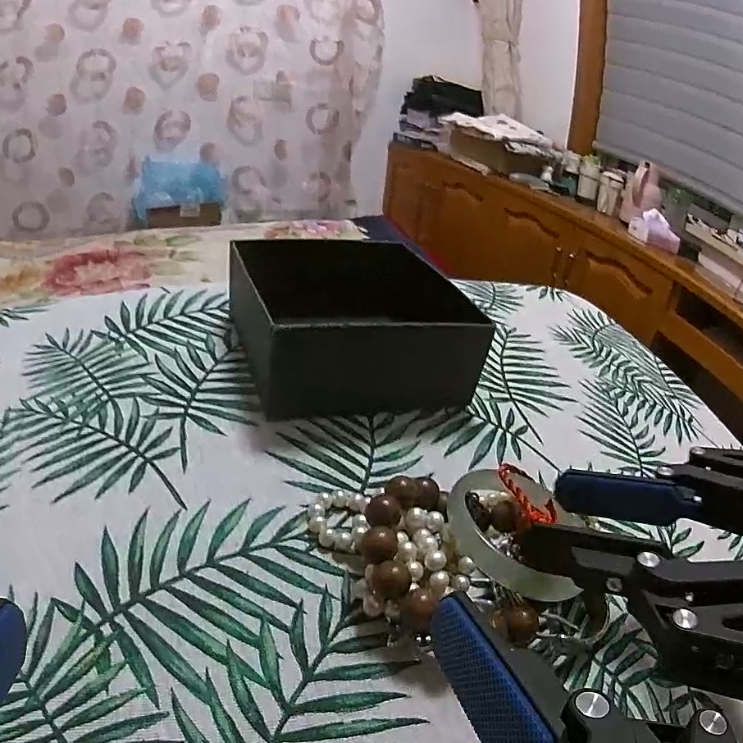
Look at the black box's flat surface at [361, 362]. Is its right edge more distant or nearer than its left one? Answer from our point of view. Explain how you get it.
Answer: Normal (right, down, forward): (0.35, 0.57, -0.74)
Result: More distant.
